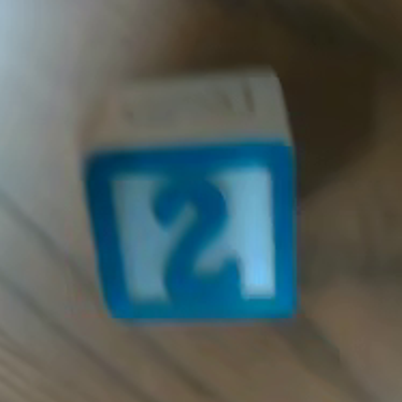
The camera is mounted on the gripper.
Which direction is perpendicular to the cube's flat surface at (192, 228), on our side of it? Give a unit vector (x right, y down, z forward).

[-0.03, 0.47, -0.88]

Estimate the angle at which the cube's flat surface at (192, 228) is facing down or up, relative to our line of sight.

30° down

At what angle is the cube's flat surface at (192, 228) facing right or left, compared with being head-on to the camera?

2° left

